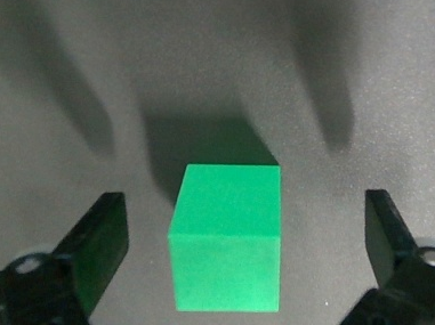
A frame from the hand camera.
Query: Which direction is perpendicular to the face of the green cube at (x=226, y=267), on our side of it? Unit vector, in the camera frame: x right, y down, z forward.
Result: x=-0.11, y=0.58, z=-0.80
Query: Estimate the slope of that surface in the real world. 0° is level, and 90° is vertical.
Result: 3 degrees
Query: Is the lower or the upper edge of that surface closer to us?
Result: The upper edge
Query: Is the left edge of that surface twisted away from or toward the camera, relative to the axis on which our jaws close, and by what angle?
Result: 0 degrees
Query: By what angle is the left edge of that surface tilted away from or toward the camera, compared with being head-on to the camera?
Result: Away from the camera by 7 degrees
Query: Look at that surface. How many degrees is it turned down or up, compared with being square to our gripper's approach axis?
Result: Down by 17 degrees
